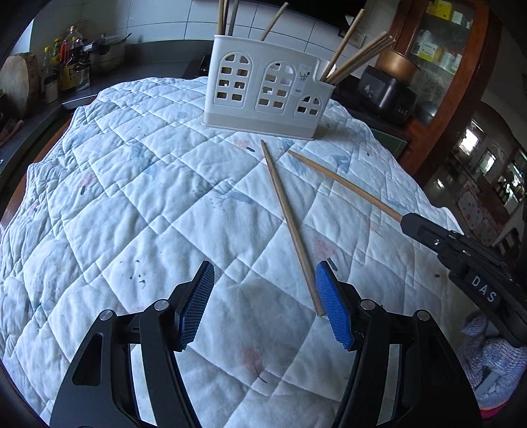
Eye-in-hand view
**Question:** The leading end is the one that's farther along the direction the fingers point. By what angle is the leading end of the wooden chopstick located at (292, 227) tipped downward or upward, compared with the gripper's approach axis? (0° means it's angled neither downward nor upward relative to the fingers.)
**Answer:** Up by 37°.

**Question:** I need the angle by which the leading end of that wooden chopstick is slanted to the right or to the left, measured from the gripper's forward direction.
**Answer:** Left by 15°.

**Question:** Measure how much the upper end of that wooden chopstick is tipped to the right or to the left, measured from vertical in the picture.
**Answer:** Left by 19°.

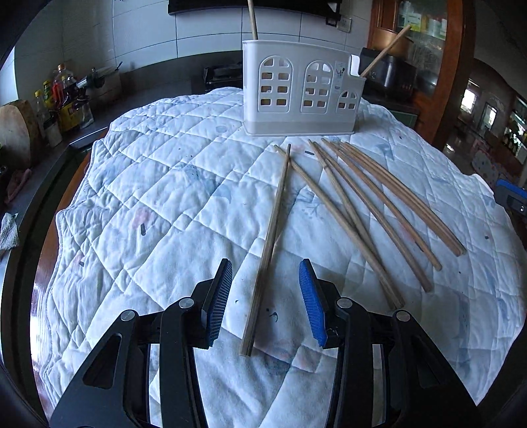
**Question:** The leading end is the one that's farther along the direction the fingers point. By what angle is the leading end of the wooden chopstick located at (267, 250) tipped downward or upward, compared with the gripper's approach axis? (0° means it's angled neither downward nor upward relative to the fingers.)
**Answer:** Up by 34°.

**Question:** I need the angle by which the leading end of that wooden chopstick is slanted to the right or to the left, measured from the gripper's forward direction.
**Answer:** Right by 13°.

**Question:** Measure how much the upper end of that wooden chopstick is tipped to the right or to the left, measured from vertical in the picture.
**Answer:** Right by 12°.

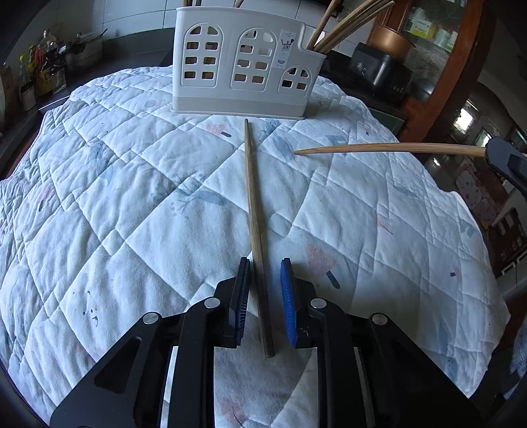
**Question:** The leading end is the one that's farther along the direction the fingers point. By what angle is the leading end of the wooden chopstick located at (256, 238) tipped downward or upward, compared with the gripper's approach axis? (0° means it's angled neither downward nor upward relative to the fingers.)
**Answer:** Up by 39°.

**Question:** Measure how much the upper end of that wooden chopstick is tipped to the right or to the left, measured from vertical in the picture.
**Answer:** Left by 5°.

